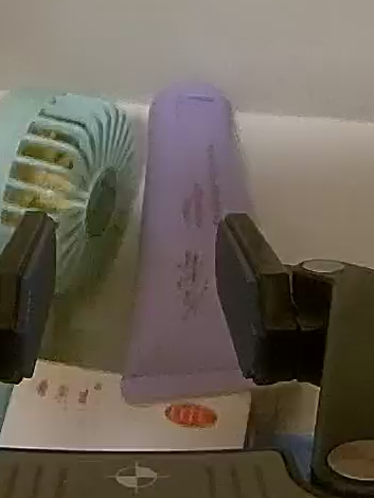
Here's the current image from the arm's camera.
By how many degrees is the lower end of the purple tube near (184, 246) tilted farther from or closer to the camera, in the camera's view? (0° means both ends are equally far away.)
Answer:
33° closer
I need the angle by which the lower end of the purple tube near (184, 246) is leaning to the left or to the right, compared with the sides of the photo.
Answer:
4° left
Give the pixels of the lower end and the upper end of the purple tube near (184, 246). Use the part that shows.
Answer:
(172, 405) and (194, 86)
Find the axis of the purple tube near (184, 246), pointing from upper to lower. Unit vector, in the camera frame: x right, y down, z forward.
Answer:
[-0.05, 0.85, -0.52]
